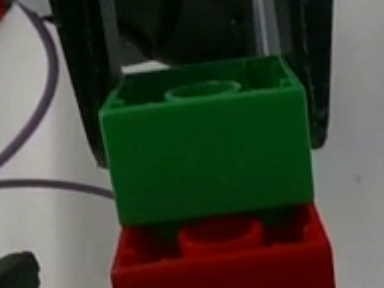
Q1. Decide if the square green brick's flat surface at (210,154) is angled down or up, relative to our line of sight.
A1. down

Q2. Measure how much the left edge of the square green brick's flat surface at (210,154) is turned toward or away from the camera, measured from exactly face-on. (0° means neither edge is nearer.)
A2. 0 degrees

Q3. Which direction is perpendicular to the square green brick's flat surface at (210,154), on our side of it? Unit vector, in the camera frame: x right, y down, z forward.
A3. x=-0.03, y=0.26, z=-0.96

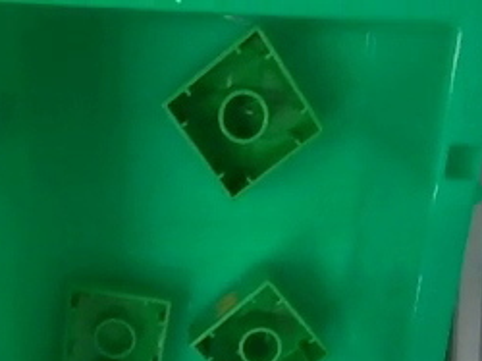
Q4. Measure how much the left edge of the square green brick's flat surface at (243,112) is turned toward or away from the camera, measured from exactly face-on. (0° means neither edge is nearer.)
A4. toward the camera by 2 degrees

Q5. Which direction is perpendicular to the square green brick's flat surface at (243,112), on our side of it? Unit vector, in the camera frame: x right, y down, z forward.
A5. x=0.03, y=0.08, z=-1.00

